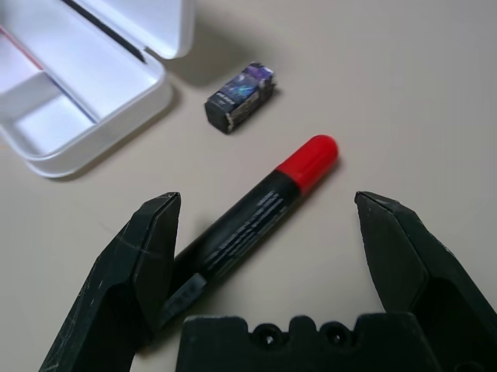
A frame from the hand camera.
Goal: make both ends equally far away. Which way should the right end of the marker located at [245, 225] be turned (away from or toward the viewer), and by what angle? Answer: Turn it toward the viewer by 16 degrees.
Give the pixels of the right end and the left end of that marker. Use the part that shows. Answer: [333, 139] and [152, 316]
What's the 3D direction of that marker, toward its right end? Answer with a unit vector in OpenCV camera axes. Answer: (0.69, -0.64, 0.33)
